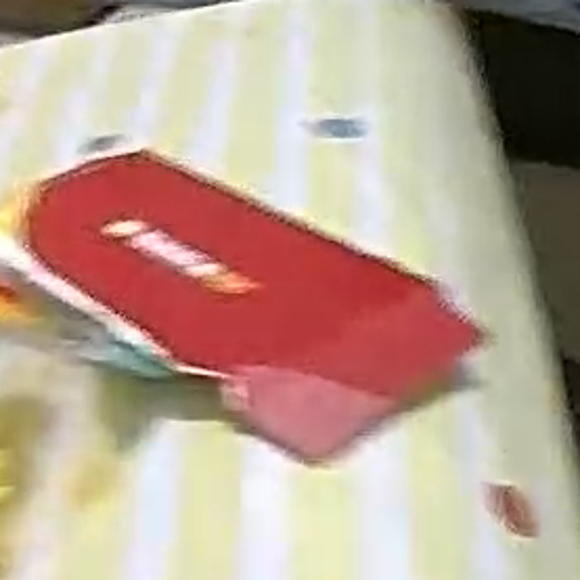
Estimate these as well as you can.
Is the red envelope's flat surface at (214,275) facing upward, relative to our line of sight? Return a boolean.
true
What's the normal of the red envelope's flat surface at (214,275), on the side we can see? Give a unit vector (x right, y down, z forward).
[-0.01, -0.84, -0.54]
